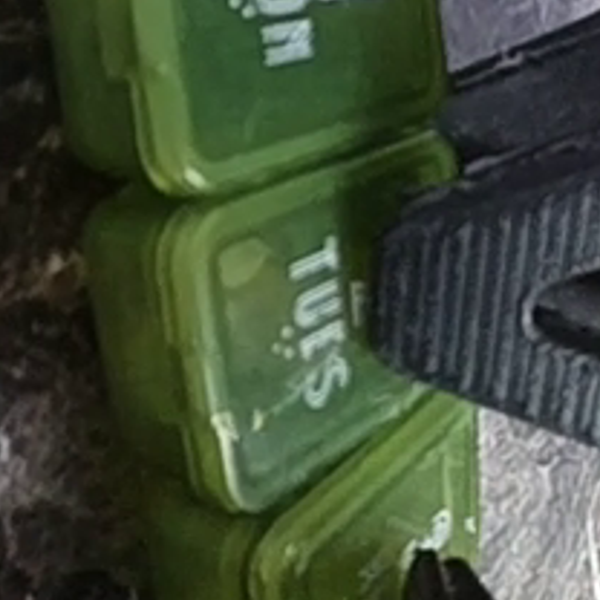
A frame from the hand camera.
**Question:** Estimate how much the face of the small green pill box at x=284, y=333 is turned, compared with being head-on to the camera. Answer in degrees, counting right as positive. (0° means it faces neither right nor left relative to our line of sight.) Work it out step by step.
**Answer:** Normal (right, down, forward): [0.75, 0.13, -0.64]
Result: 49

